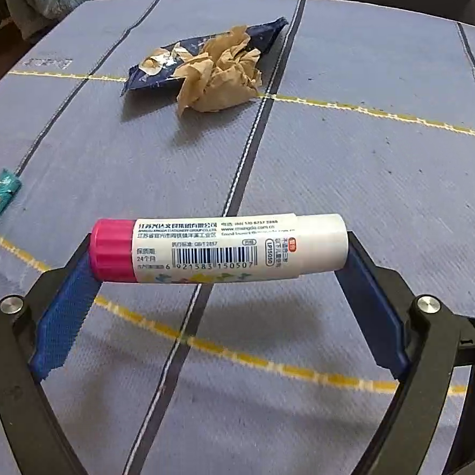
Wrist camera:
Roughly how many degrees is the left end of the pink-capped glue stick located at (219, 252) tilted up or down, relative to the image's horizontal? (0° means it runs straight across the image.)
Down by 2 deg
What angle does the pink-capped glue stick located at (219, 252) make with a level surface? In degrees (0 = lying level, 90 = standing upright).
7 deg
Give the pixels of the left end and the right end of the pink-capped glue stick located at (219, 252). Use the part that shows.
(89, 251) and (348, 241)
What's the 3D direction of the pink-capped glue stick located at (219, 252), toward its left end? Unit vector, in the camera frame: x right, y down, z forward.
(-1.00, 0.05, -0.02)
